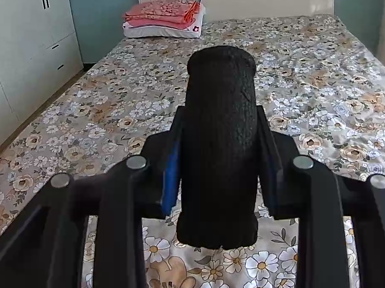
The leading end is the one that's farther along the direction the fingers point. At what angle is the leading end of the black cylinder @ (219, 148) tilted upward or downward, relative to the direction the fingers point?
upward by 44°
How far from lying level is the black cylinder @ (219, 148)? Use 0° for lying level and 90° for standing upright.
39°
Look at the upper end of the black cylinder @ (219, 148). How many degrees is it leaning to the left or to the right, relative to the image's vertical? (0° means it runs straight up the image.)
0°
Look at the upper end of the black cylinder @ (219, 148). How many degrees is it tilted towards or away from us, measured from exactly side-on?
away from us by 10°
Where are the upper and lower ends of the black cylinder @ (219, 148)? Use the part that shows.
(220, 45) and (218, 249)
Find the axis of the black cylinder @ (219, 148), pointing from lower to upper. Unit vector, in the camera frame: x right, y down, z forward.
x=0.04, y=-0.99, z=0.16
